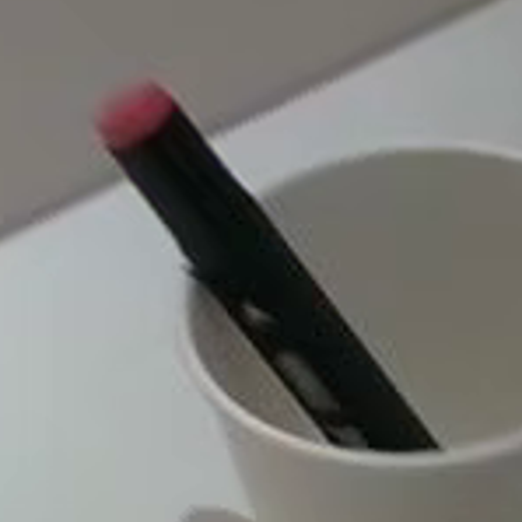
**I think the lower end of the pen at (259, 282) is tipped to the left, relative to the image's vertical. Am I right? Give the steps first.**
Ends: lower (406, 471); upper (115, 95)
Result: No.

